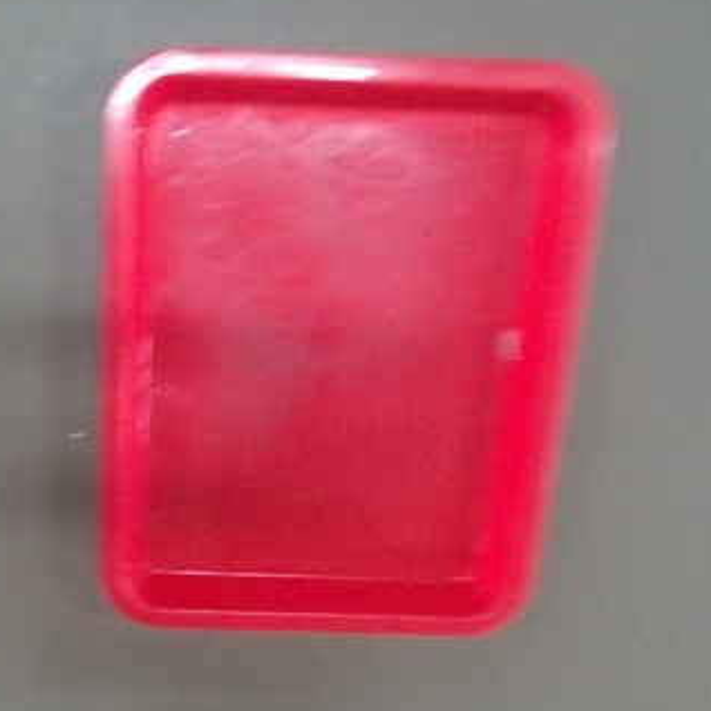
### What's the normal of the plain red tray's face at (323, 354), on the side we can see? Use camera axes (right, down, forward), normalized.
x=0.20, y=0.21, z=-0.96

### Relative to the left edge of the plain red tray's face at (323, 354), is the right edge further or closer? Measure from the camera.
Further

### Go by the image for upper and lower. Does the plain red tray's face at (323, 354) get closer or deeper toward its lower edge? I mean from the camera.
Deeper

